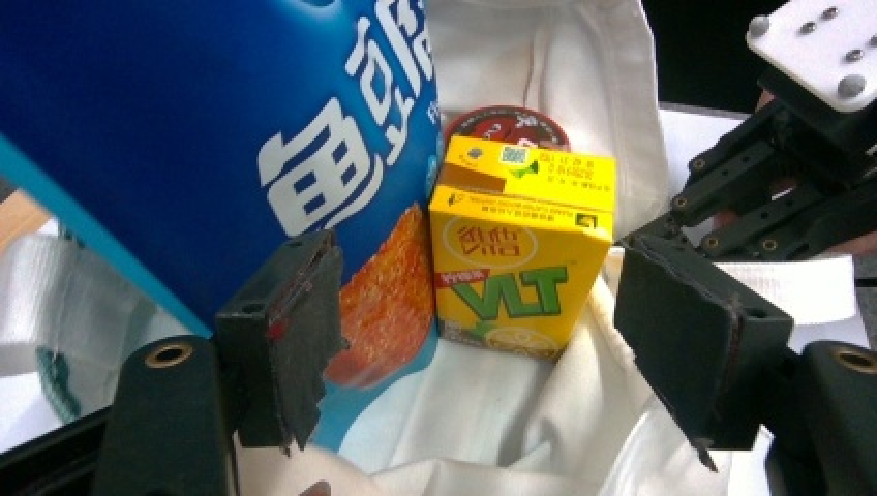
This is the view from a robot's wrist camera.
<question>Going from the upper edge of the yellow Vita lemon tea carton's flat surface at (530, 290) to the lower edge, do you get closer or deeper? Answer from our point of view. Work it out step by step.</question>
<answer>Normal (right, down, forward): x=-0.24, y=0.78, z=-0.58
Result: Deeper</answer>
